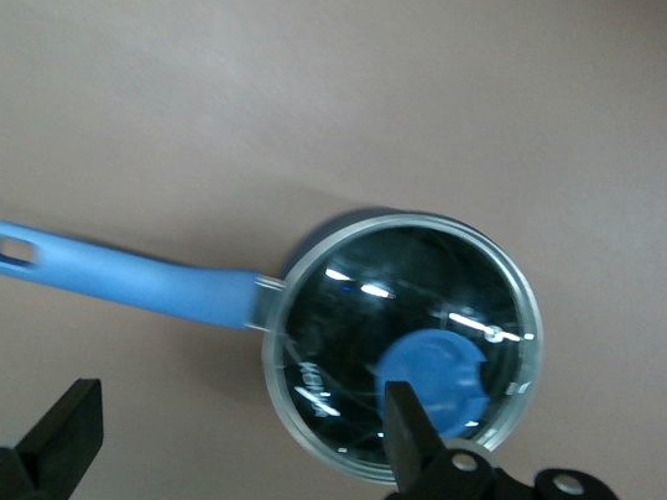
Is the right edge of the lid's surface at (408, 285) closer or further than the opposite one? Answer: Further.
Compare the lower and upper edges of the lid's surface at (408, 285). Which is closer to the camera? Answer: Upper.
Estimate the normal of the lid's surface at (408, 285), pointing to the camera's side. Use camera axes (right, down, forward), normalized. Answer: [0.11, 0.17, -0.98]
